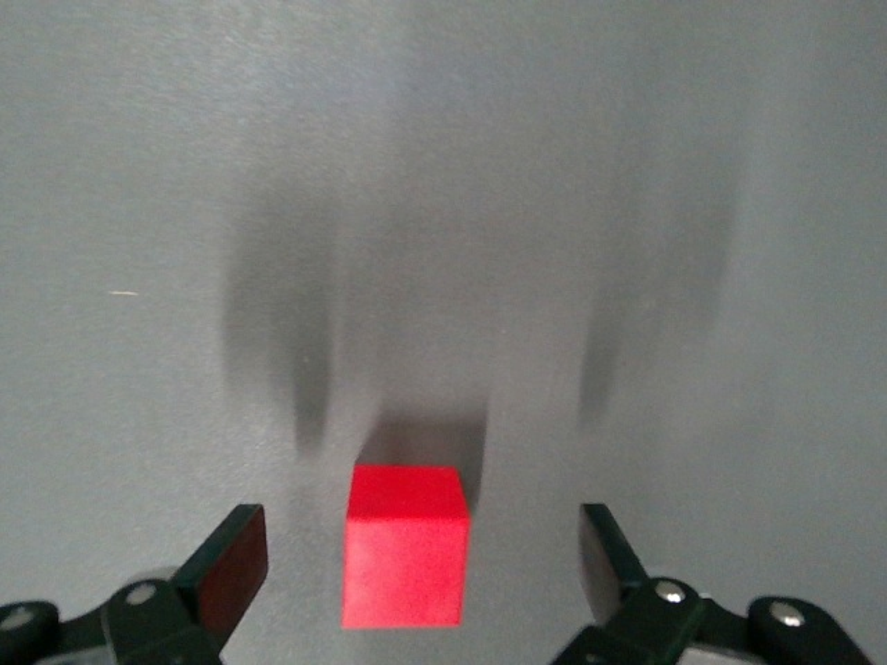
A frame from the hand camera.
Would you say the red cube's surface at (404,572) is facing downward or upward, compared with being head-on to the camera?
down
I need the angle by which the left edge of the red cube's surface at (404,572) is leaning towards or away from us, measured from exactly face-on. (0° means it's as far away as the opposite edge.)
5° towards
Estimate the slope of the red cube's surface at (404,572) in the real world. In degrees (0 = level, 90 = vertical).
4°
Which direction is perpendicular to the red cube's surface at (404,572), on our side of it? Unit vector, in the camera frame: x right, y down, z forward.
[0.14, 0.09, -0.99]
